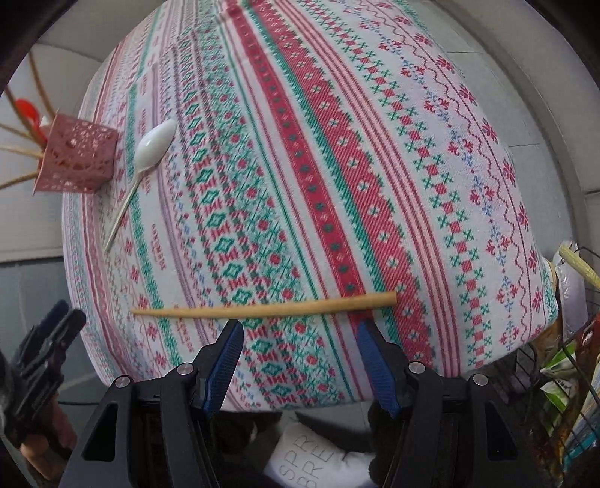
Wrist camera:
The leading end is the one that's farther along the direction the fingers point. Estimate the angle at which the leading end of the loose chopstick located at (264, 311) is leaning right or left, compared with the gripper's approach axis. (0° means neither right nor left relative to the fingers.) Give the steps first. Ends: left (131, 312); right (397, 299)
Axis, right to left (right, down, forward): [-0.95, 0.15, 0.29]
Fingers: [0.00, -0.17, 0.99]
Result: Left by 75°
